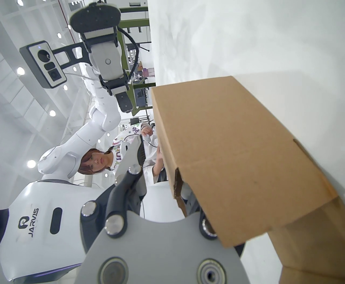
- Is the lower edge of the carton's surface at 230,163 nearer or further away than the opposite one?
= Nearer.
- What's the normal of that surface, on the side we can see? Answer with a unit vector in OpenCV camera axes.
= (0.02, -0.49, -0.87)
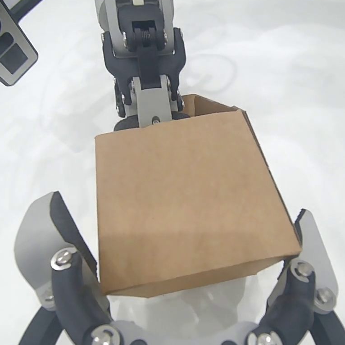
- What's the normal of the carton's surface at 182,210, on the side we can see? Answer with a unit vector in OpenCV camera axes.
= (-0.12, -0.54, -0.84)
